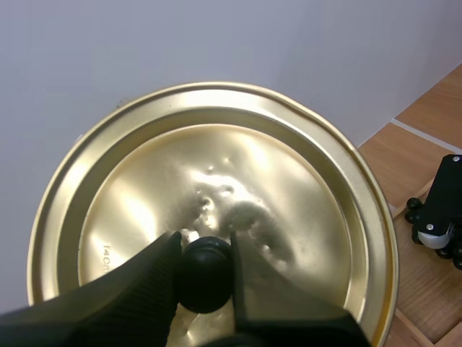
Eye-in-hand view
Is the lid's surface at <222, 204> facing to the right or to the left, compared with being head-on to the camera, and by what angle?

left by 5°

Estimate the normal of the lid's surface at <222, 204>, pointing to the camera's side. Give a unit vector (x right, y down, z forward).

x=-0.06, y=-0.09, z=-0.99

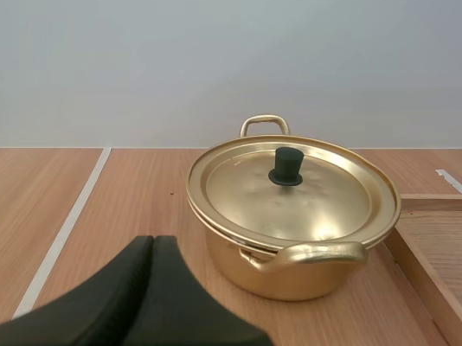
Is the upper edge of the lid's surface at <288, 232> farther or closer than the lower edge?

farther

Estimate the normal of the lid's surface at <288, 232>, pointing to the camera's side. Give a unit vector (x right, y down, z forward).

x=0.01, y=-0.85, z=-0.52

